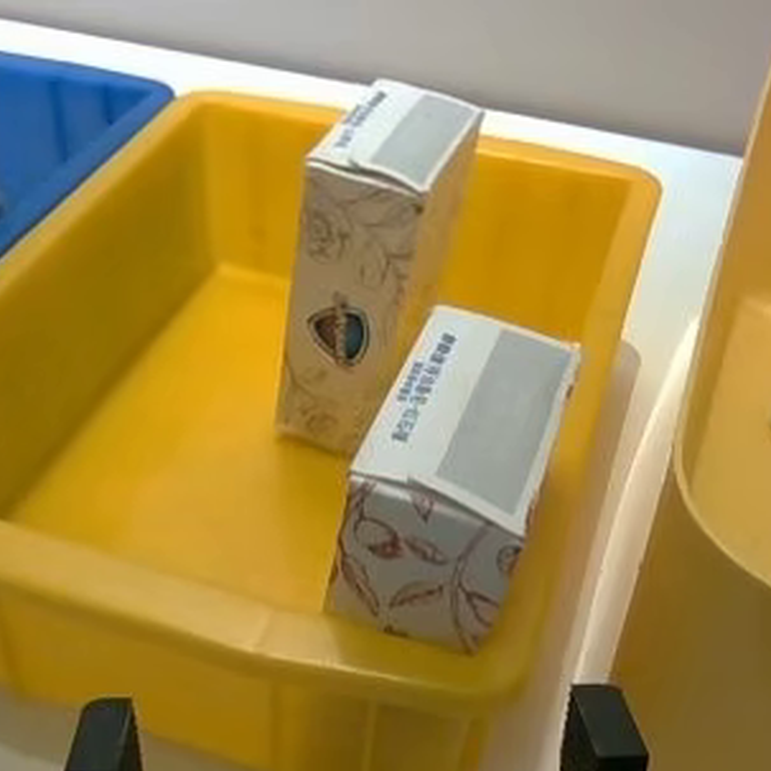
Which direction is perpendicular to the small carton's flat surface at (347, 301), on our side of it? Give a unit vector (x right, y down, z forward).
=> x=-0.26, y=0.59, z=-0.76
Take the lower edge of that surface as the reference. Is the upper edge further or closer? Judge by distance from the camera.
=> closer
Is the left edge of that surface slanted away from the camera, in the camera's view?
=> yes
